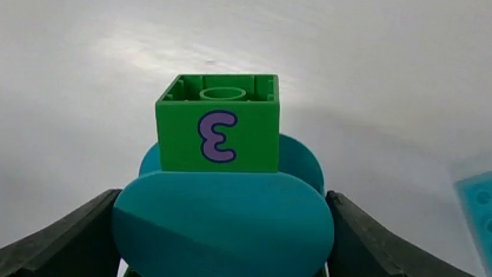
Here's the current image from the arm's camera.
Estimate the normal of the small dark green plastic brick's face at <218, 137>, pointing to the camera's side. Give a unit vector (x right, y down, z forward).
[-0.03, 0.35, -0.94]

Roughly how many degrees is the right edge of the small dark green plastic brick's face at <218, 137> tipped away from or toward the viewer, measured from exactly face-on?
5° toward

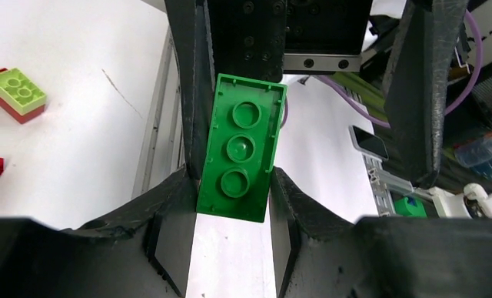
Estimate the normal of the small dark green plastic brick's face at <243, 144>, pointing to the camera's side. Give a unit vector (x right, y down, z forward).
[0.05, -0.01, -1.00]

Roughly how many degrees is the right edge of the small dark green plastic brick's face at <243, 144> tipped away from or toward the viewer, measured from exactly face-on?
2° away

